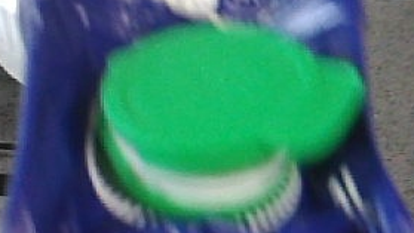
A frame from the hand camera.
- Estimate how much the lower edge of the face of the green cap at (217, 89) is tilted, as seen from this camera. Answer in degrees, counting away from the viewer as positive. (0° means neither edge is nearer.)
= -48
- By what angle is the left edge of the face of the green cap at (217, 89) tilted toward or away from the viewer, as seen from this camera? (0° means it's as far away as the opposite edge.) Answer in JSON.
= {"direction": "toward", "degrees": 5}
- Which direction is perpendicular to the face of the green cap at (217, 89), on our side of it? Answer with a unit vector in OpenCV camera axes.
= (0.04, -0.72, -0.69)
